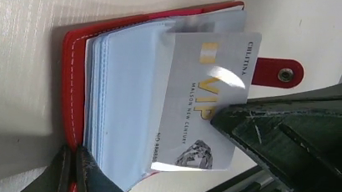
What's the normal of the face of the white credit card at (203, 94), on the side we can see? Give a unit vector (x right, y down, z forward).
(0.28, 0.33, -0.90)

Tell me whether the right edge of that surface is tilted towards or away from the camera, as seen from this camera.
Away

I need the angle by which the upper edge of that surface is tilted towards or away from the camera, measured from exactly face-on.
Towards by 21°

